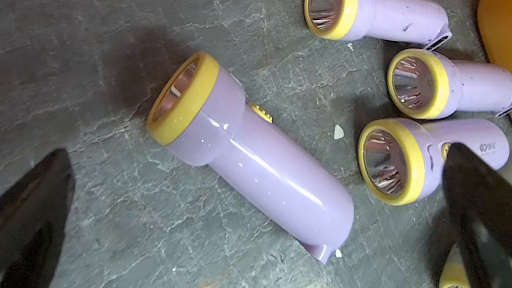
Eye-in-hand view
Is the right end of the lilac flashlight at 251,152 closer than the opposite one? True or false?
false
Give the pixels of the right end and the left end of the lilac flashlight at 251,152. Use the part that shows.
347,237 and 169,80
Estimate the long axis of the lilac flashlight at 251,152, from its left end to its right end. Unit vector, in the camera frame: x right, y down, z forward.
[0.69, 0.52, 0.50]
